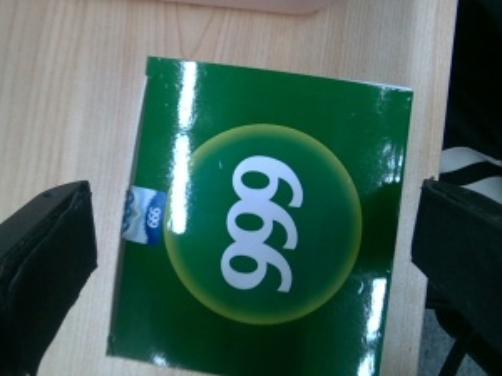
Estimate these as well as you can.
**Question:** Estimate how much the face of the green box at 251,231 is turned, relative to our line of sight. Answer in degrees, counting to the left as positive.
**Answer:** -3

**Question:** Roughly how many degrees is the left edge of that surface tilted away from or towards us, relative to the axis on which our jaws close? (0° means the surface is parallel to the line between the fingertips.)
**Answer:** 3° away

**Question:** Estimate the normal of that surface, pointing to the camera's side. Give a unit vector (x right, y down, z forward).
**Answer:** x=0.04, y=-0.02, z=-1.00

